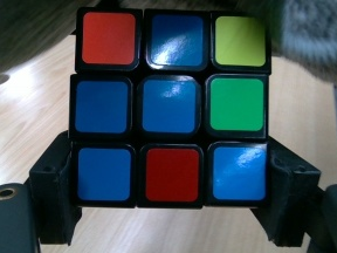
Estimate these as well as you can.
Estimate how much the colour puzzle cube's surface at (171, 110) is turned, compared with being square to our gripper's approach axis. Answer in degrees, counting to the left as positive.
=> 3
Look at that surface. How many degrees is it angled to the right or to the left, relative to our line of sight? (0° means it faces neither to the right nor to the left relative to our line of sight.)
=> Right by 6°.
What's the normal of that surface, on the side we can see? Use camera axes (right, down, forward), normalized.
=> (0.09, -0.08, -0.99)
